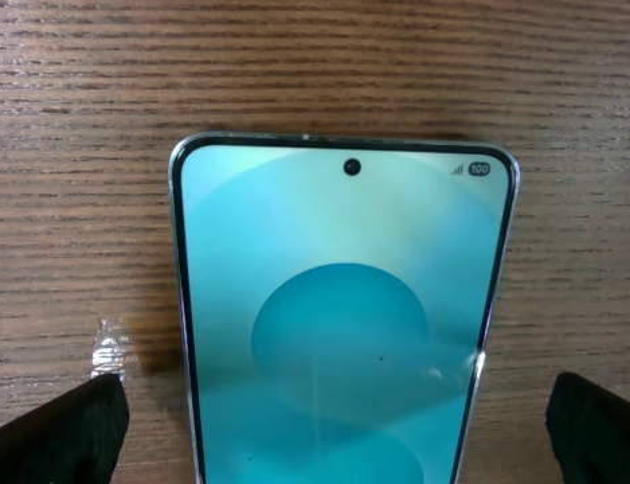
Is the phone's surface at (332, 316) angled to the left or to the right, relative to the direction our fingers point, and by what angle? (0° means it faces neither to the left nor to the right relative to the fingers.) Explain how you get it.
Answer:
Normal (right, down, forward): (0.08, 0.36, -0.93)
Fingers: (0.06, -0.44, 0.90)
Result: to the right by 8 deg
